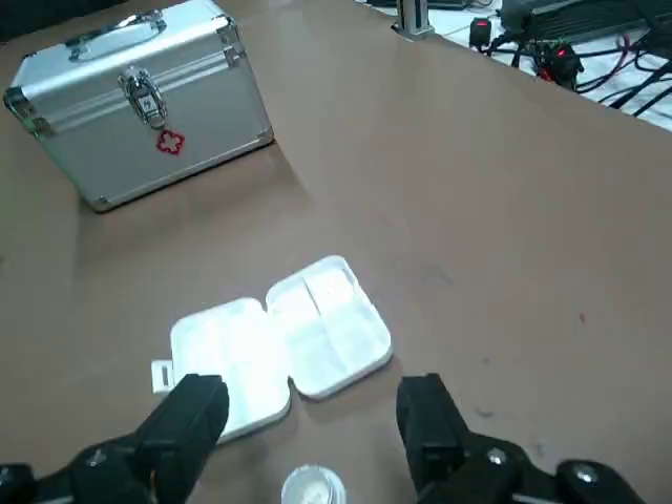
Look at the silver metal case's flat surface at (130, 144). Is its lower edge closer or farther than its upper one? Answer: Farther.
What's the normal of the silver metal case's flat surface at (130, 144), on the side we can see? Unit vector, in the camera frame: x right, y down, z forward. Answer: [0.39, 0.60, -0.70]
